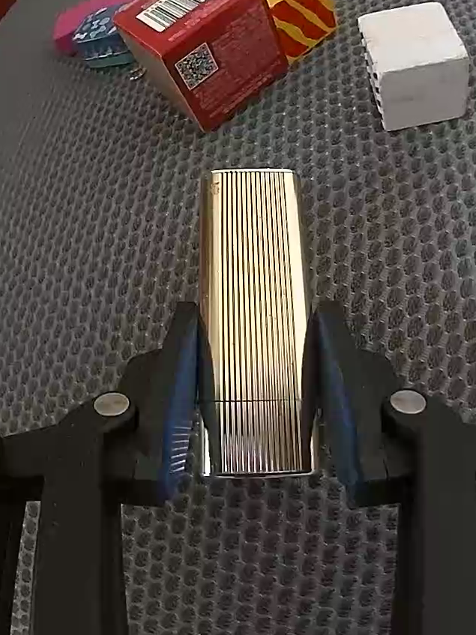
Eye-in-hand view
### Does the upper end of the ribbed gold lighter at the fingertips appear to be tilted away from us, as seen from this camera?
yes

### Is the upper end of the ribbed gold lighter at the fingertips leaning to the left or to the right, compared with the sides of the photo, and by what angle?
to the left by 2 degrees

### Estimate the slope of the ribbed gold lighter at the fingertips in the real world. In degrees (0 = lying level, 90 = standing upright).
3 degrees

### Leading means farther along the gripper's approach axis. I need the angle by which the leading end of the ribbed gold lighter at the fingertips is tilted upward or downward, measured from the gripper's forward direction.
upward by 47 degrees

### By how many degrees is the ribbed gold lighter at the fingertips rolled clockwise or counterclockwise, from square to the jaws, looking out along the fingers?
counterclockwise by 3 degrees

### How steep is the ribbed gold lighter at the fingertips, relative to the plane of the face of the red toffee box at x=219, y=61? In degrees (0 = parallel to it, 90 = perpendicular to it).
51 degrees

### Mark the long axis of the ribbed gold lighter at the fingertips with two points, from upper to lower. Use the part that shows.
x=250, y=168 and x=261, y=476

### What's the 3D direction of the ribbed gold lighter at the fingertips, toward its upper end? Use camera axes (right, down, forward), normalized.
(-0.02, -0.97, 0.23)

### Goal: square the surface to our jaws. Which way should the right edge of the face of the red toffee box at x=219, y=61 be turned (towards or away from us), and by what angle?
turn it towards us by 37 degrees

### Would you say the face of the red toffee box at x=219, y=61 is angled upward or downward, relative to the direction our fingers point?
downward

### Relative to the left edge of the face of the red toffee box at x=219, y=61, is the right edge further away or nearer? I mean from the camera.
further away

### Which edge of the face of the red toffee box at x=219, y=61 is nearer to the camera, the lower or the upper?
the upper edge

